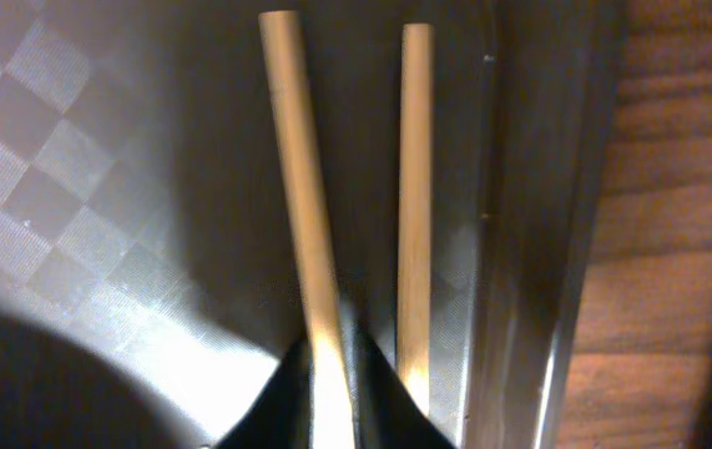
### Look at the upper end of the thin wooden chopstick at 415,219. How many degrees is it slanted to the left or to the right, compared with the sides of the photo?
1° right

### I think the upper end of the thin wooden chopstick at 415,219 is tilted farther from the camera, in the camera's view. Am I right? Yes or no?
no

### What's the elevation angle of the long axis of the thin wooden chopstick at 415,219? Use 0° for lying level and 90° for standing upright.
3°

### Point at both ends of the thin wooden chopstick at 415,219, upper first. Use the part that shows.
417,23 and 412,413

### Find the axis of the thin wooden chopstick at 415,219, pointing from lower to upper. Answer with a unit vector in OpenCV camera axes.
(-0.03, -0.96, -0.28)

